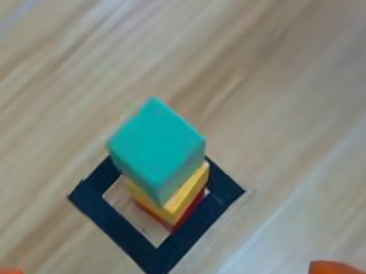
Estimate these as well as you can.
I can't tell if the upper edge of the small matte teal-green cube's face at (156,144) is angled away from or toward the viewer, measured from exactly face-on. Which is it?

away

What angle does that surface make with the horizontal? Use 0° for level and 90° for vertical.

1 degree

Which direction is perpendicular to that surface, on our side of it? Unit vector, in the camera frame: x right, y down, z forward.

(-0.03, -0.38, -0.92)

